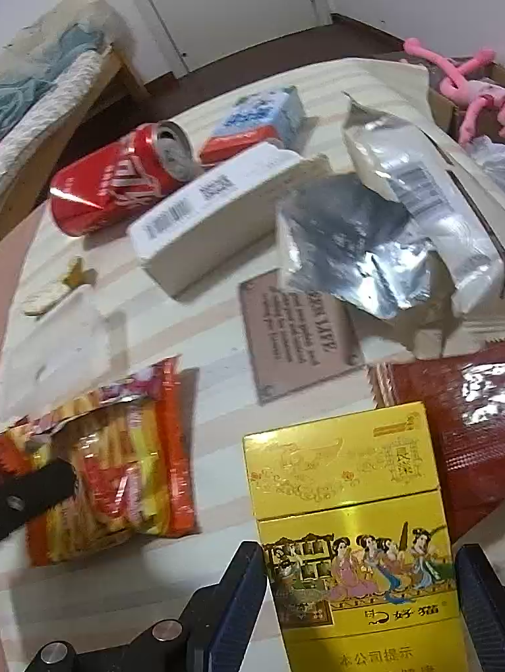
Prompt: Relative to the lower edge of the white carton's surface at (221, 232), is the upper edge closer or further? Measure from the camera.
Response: Closer

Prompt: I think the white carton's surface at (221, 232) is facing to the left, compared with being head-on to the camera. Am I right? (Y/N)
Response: N

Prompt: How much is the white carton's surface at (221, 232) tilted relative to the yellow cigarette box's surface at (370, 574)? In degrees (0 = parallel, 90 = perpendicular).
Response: 81 deg

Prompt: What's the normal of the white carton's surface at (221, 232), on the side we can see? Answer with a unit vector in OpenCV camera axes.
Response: (0.40, 0.66, -0.64)

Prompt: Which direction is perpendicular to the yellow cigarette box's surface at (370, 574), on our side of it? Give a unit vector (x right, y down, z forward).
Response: (-0.31, -0.41, -0.86)

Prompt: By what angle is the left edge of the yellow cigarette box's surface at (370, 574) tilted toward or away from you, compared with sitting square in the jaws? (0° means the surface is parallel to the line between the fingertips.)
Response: Away from me by 4 deg

